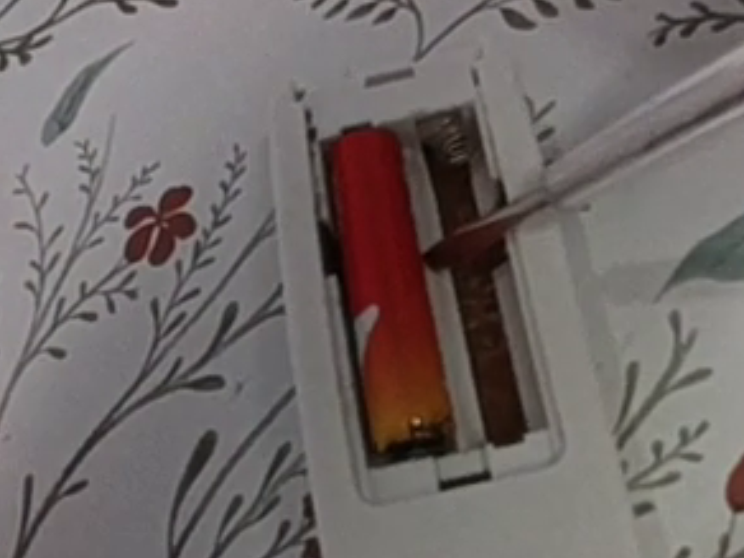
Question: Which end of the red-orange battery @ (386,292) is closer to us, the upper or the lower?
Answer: Lower.

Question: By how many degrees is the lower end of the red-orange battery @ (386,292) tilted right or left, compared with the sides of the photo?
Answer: Right by 10 deg.

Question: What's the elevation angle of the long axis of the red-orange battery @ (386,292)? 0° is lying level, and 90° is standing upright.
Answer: 2 deg.

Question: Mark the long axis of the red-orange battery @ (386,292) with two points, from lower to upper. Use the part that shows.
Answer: (416,454) and (360,129)

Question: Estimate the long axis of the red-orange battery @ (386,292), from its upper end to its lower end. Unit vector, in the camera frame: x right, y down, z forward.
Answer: x=0.15, y=0.87, z=-0.47

